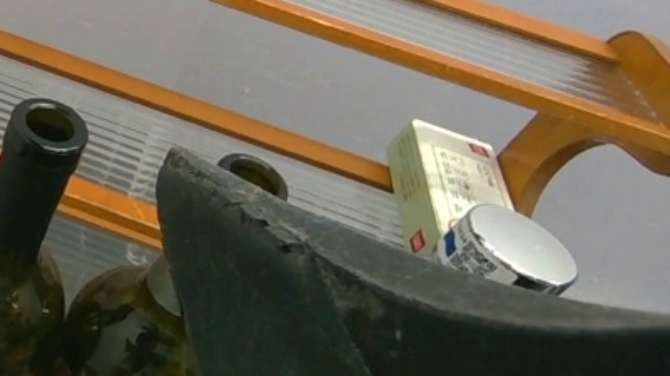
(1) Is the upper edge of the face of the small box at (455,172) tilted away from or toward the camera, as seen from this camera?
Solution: away
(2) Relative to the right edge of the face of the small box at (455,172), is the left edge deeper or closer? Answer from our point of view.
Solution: closer
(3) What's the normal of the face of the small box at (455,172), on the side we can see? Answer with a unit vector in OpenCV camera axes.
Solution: [0.42, -0.67, -0.61]
